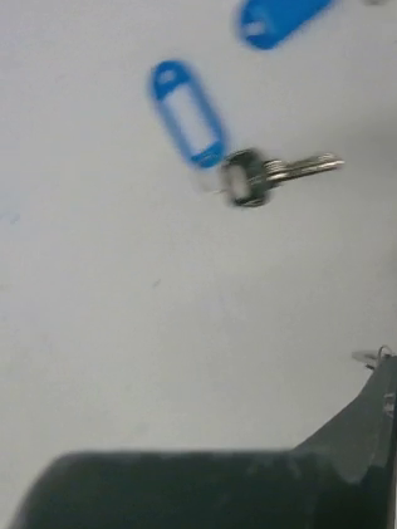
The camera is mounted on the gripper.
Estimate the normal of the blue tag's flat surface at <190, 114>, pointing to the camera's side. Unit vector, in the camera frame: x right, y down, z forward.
[-0.50, 0.08, -0.86]
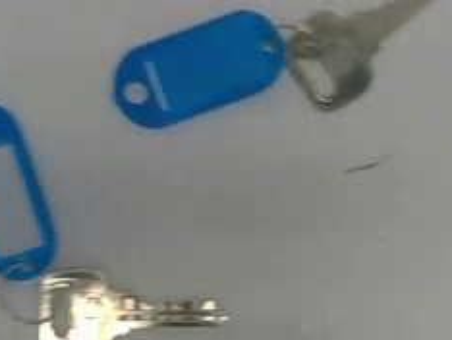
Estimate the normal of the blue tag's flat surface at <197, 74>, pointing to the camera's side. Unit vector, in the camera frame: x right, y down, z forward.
[0.03, -0.21, -0.98]
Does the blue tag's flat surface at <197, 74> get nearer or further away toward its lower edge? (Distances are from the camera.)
Nearer.
